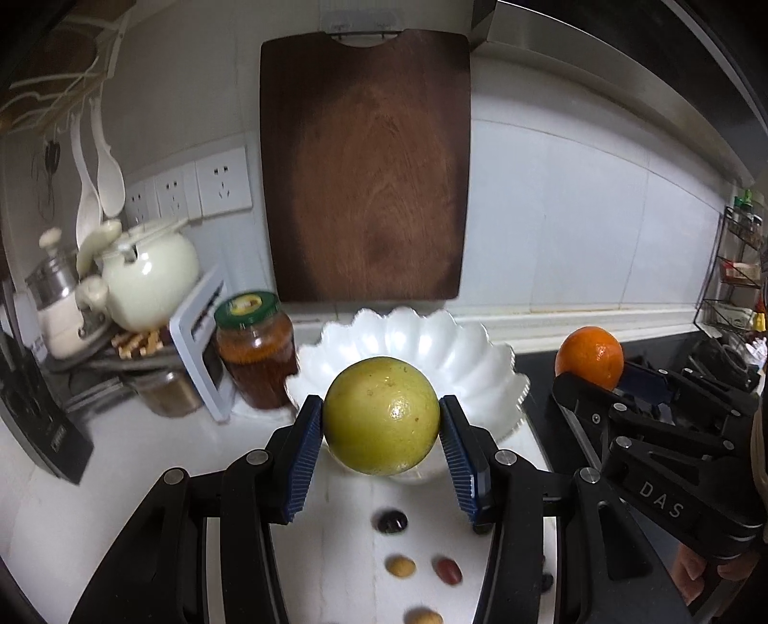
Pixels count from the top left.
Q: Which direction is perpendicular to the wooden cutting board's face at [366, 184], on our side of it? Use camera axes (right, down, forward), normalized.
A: (0.04, 0.49, -0.87)
